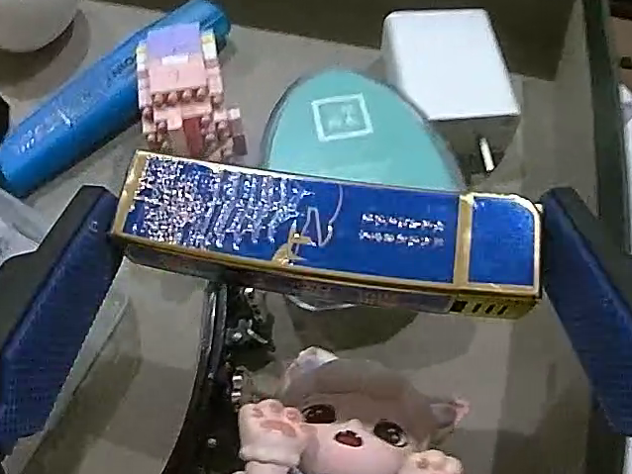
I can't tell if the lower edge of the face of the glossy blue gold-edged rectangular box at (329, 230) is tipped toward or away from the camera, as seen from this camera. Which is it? toward
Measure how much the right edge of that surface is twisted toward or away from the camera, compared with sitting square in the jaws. 4° toward
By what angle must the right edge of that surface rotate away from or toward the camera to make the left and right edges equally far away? turn it 3° away from the camera
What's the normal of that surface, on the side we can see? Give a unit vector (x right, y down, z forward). x=-0.07, y=-0.34, z=-0.94
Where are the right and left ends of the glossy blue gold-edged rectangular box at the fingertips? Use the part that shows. (543, 267) and (118, 197)
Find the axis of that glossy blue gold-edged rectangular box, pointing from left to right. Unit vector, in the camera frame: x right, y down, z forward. x=0.98, y=0.17, z=-0.13
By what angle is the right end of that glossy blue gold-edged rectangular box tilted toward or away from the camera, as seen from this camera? 7° toward
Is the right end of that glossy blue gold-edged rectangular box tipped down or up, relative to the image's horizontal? down
